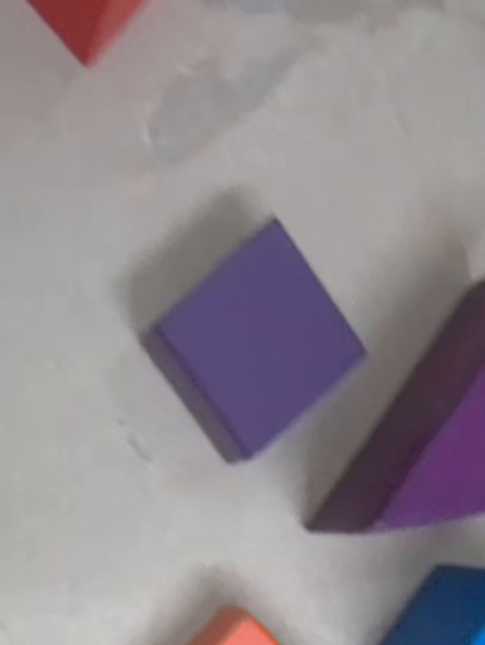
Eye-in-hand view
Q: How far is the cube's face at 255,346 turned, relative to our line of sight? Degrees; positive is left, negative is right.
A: -15
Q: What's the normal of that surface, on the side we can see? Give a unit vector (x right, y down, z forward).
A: [0.24, -0.15, -0.96]
